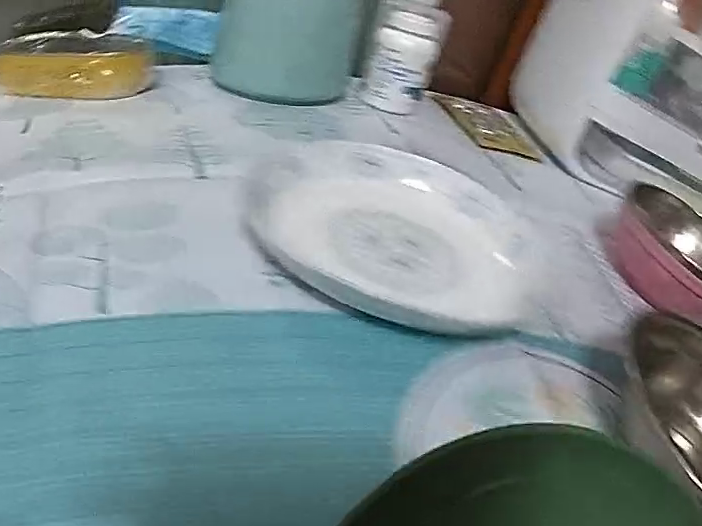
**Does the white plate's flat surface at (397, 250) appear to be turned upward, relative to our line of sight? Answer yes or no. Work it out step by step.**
Normal (right, down, forward): (0.25, -0.79, -0.56)
Result: yes

